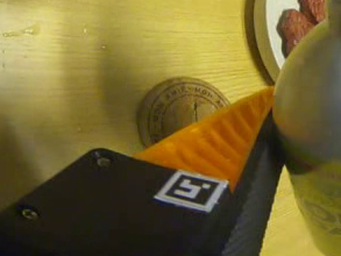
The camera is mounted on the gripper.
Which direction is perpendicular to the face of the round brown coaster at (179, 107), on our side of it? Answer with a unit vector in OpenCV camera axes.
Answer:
(0.50, -0.06, -0.87)
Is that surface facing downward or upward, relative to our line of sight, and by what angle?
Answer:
7° up
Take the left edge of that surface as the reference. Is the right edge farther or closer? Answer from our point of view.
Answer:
farther
